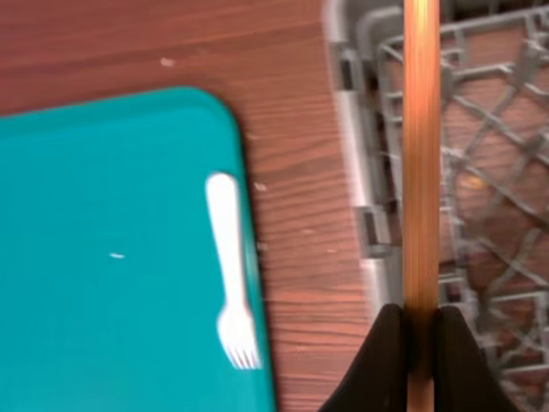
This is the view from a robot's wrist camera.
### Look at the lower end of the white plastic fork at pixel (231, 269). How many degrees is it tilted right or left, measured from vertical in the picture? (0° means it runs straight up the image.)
6° right

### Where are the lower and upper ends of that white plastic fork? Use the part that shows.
(242, 372) and (222, 172)

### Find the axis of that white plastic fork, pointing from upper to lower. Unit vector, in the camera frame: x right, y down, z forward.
x=0.10, y=0.99, z=0.03

